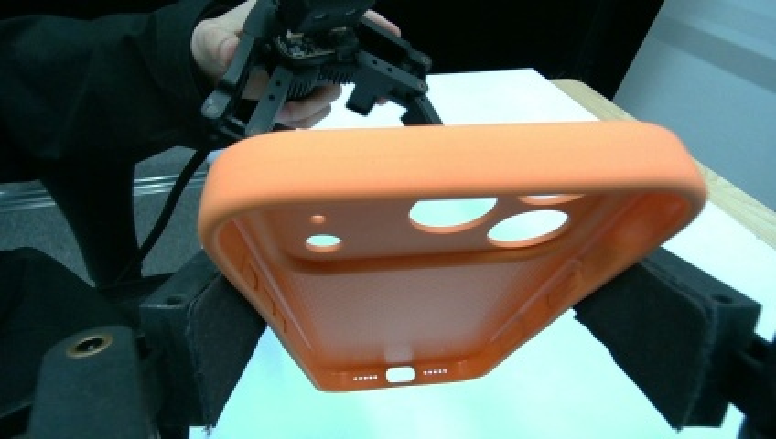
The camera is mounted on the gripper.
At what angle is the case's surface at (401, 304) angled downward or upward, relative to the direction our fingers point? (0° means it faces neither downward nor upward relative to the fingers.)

down by 39 degrees

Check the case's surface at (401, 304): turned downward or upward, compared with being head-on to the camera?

down

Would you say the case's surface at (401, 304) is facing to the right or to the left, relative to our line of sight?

right

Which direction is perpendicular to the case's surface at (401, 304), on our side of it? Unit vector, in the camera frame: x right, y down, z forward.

[0.08, 0.83, -0.55]

